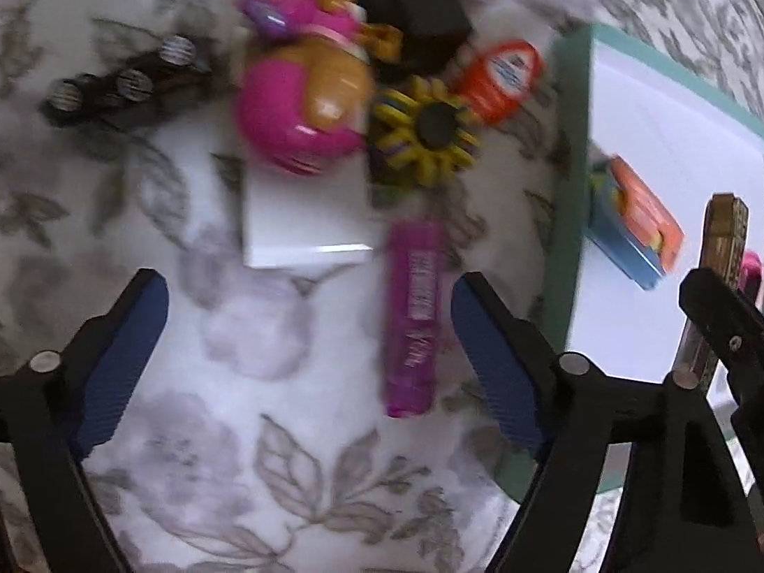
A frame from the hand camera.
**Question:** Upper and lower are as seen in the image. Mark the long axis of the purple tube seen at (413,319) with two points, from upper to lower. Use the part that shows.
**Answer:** (419,219) and (403,418)

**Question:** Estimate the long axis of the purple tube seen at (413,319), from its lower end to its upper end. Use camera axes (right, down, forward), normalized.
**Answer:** x=0.06, y=-0.99, z=-0.09

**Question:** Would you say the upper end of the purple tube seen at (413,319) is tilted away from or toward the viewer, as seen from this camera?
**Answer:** toward

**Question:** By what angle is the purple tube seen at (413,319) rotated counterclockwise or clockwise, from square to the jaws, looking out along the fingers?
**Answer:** CW by 4 deg

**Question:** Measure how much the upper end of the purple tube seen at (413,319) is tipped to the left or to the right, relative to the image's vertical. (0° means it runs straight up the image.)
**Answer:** right by 5 deg

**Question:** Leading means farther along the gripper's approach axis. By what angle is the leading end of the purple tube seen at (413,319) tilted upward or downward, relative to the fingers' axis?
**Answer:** up by 63 deg

